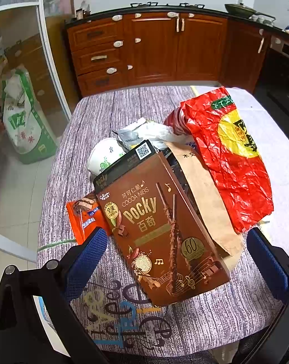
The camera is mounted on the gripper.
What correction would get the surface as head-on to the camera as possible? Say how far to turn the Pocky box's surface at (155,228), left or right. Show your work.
Normal (right, down, forward): (-0.42, -0.10, -0.90)
Result: Turn it 21 degrees right

